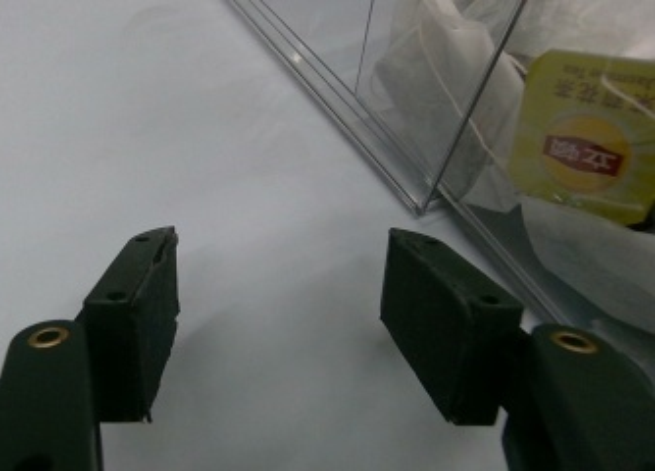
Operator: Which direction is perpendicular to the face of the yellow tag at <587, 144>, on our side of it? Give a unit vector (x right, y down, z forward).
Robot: (-0.81, 0.34, -0.48)
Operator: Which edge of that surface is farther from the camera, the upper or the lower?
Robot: The lower edge
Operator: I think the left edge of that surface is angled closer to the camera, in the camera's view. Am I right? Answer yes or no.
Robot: No
